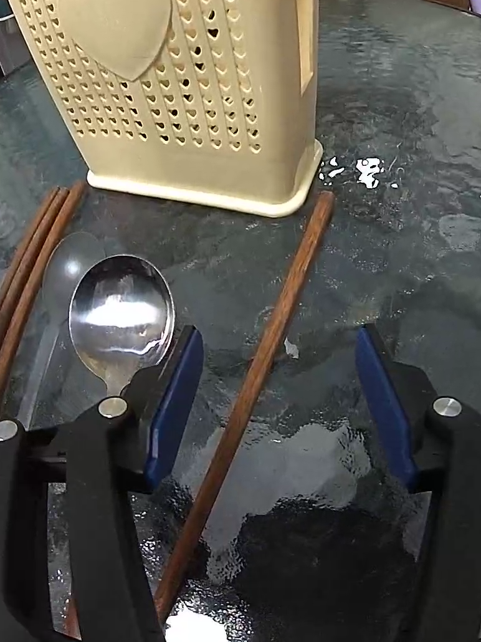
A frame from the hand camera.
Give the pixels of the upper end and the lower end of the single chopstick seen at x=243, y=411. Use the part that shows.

x=329, y=191 and x=151, y=618

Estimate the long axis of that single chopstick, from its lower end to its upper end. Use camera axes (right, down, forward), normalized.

[0.38, -0.85, 0.36]

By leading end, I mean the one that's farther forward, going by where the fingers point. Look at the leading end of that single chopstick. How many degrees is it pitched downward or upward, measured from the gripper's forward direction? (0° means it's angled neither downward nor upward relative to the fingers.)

up by 37 degrees

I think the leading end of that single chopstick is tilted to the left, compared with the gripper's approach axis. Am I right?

no

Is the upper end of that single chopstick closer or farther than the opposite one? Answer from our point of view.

farther

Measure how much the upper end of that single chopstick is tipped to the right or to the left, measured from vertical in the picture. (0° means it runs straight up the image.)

right by 23 degrees

